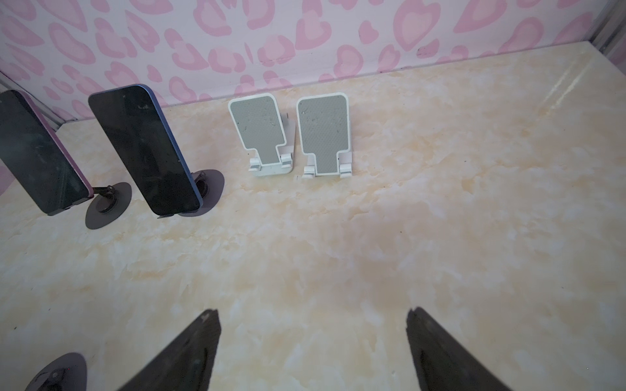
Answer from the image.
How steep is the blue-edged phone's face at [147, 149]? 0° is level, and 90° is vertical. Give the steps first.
Normal (right, down, forward): x=-0.01, y=0.49, z=-0.87
Up: x=-0.18, y=-0.52, z=-0.84
Result: 61 deg
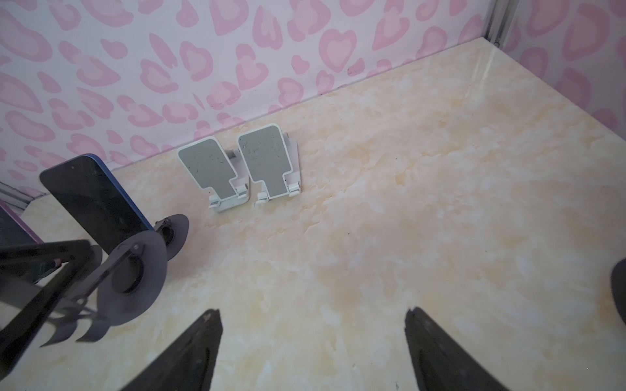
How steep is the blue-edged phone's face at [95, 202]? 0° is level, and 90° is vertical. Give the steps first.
Normal (right, down, forward): x=0.11, y=0.40, z=-0.91
Up: x=-0.26, y=-0.54, z=-0.80
Result: 61 deg
